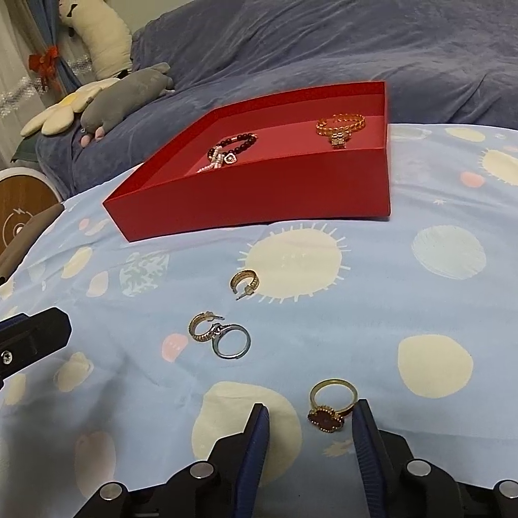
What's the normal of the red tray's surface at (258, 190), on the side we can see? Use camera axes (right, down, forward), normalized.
[-0.29, 0.69, -0.66]

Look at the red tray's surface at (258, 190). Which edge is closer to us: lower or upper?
Upper.

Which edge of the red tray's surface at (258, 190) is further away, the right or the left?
Left.

